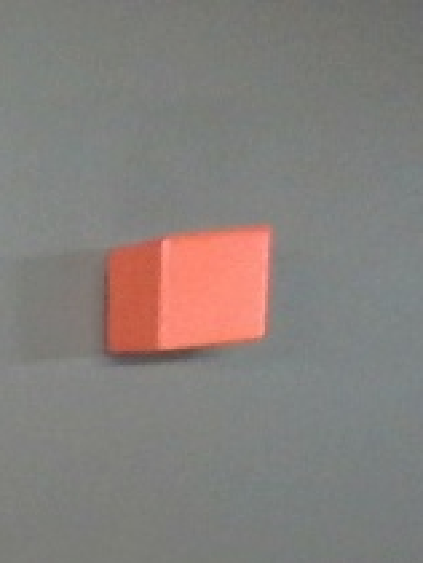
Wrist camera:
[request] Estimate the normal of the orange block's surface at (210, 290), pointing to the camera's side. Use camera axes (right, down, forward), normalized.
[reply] [0.52, -0.04, -0.85]
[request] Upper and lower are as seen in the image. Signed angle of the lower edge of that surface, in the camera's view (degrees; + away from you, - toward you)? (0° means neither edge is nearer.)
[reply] -2
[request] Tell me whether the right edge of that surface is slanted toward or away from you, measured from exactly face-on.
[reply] Away
